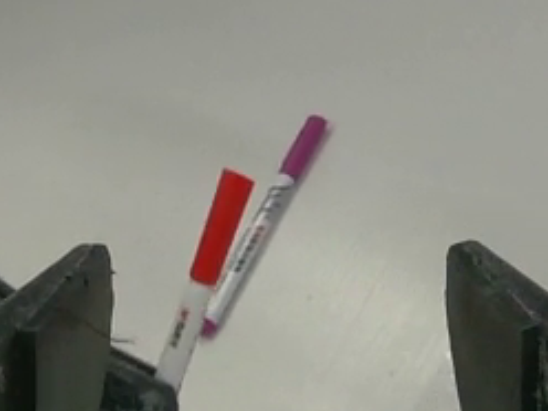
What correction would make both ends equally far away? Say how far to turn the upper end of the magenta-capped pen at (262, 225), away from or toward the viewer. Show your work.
Ends: upper (320, 116); lower (203, 335)
Axis, lower to upper (right, down, forward): x=0.44, y=-0.82, z=0.36
Result: Turn it 20° toward the viewer.
